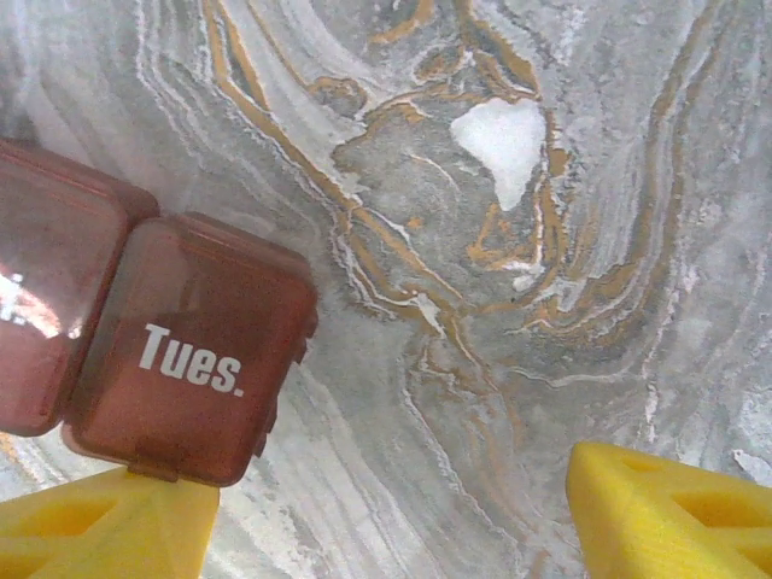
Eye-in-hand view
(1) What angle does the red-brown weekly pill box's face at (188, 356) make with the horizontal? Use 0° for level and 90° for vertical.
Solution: 1°
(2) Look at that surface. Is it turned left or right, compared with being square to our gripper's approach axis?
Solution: right
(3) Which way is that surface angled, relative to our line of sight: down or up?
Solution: down
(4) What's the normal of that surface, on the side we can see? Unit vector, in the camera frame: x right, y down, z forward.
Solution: [0.18, 0.27, -0.95]
